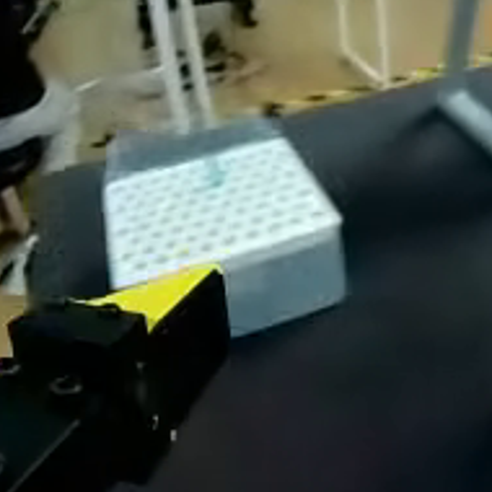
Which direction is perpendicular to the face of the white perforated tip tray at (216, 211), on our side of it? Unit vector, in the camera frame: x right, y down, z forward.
(-0.17, -0.74, -0.66)
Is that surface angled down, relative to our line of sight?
no
